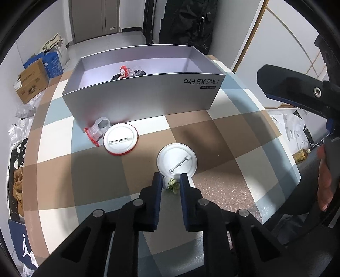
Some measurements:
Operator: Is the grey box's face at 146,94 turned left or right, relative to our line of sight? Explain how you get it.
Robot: Normal (right, down, forward): (0.31, 0.83, -0.47)
Result: Right.
